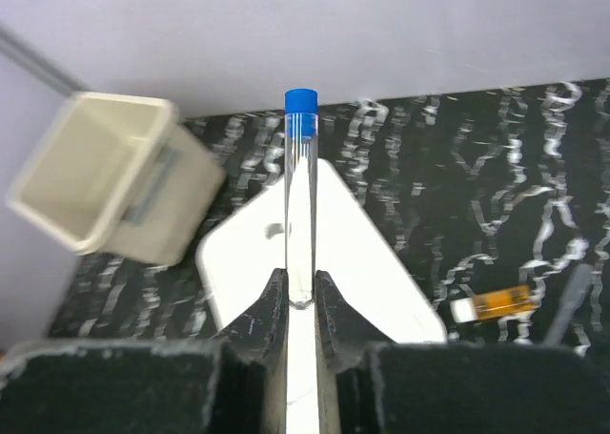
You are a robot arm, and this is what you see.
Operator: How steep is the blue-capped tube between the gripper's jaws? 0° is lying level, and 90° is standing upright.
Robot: 26 deg
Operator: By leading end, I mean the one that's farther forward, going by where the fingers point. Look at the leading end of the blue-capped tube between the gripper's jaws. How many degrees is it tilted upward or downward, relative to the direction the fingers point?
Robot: Upward by 44 deg
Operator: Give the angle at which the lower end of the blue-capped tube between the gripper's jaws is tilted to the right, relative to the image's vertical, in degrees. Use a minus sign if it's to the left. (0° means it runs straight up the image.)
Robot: -1
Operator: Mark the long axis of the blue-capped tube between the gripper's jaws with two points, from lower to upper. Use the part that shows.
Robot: column 300, row 308 and column 302, row 89
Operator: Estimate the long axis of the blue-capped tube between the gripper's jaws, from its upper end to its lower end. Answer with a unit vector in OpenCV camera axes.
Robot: (-0.01, 1.00, 0.03)
